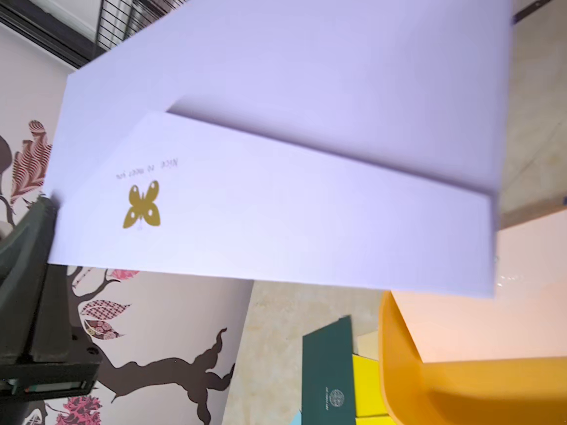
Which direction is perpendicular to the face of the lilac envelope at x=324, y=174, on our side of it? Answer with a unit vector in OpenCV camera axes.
(-0.51, -0.33, -0.79)
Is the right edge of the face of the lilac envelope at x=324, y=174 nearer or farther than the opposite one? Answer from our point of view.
Nearer.
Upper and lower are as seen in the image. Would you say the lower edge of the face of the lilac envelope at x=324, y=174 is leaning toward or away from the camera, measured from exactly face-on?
Toward the camera.
